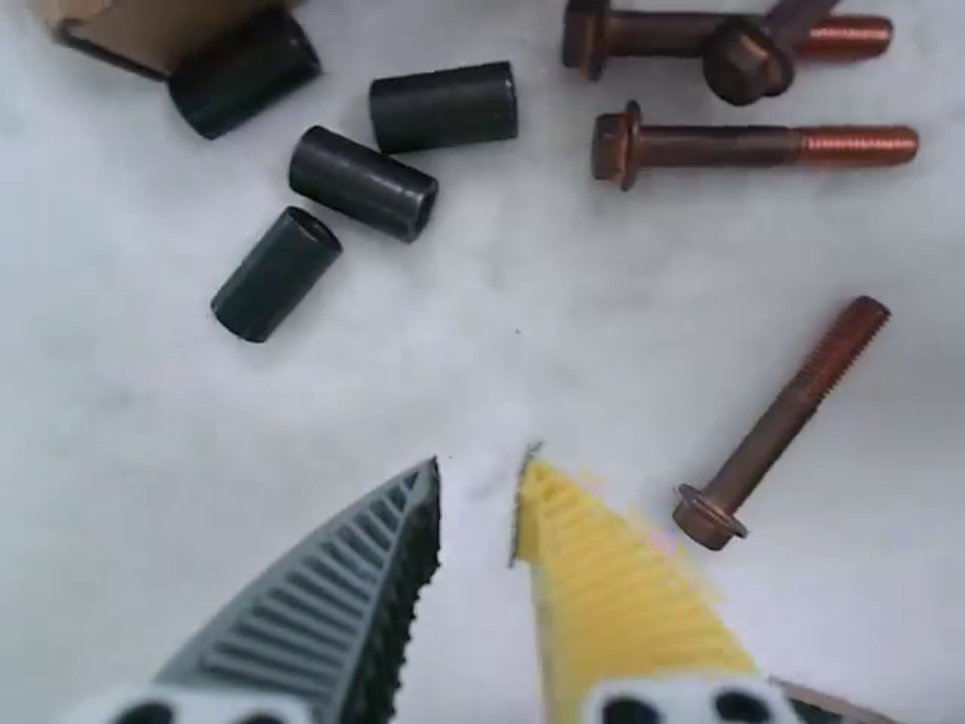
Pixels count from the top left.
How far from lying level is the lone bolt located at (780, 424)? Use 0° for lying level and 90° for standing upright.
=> 3 degrees.
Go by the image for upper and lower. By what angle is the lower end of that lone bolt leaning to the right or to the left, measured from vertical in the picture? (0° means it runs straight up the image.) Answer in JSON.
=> {"direction": "left", "degrees": 38}
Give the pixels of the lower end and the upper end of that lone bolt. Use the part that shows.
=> (691, 538) and (875, 300)
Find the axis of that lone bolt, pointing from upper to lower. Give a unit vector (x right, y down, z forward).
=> [-0.55, 0.82, 0.16]
